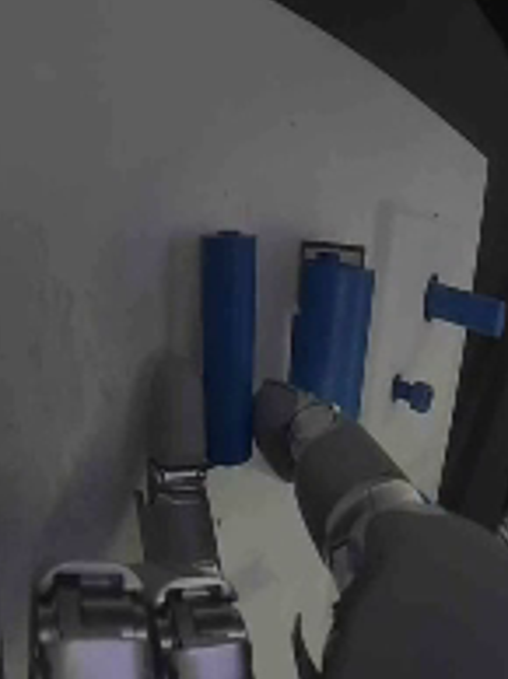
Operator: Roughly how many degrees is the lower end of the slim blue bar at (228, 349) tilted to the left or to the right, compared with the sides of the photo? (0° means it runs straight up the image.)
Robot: 0°
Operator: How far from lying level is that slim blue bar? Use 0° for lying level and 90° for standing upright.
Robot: 7°
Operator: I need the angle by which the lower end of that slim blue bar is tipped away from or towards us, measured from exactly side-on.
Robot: away by 2°
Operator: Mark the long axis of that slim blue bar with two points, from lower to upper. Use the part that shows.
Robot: (228, 464) and (229, 232)
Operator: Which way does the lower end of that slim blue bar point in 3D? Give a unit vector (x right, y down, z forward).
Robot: (-0.01, 1.00, 0.01)
